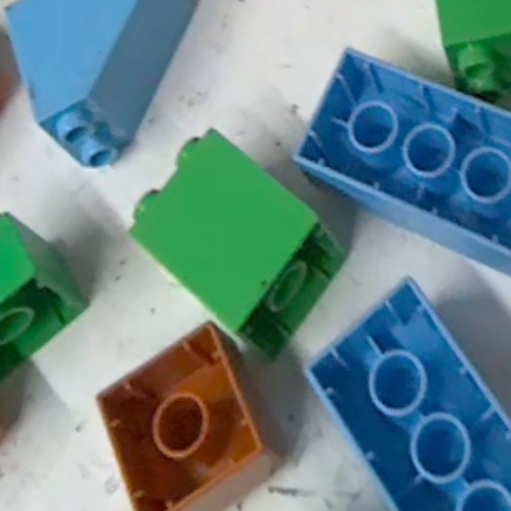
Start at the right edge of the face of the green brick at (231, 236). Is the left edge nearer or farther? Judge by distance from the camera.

Farther

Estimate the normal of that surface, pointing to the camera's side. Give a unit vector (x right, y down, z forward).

[-0.29, -0.31, -0.91]

